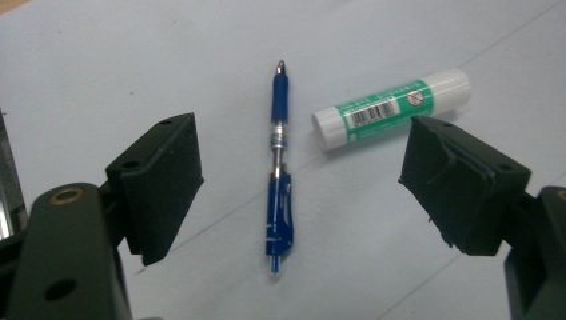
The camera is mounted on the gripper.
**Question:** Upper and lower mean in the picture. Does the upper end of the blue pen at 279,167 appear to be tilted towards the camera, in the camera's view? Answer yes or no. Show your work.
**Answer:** Ends: upper 280,60; lower 278,275
Axis, lower to upper (right, down, forward): x=0.00, y=-0.94, z=0.35
Result: no

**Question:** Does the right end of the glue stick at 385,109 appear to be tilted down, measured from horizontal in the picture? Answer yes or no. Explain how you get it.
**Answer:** Ends: right 468,82; left 315,133
Result: no

